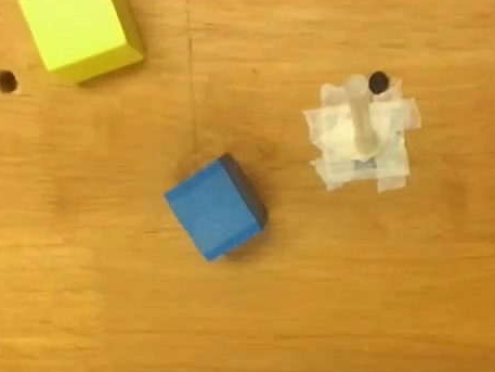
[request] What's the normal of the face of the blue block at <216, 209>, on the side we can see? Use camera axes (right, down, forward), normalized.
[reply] [-0.09, 0.06, -0.99]
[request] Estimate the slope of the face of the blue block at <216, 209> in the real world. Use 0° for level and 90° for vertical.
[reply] 3°
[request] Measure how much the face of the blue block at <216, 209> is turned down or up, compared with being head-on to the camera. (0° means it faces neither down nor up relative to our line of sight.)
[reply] down by 5°
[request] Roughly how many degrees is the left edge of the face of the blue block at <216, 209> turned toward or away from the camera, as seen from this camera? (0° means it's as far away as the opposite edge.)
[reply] away from the camera by 8°
